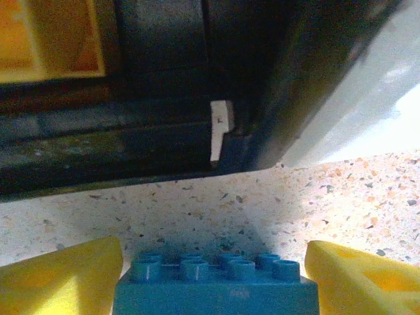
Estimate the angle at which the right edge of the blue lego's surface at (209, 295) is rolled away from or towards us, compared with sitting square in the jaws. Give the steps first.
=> Normal (right, down, forward): (0.06, -0.26, -0.96)
Line between the fingertips: (1.00, 0.00, -0.02)
Result: Away by 4 degrees.
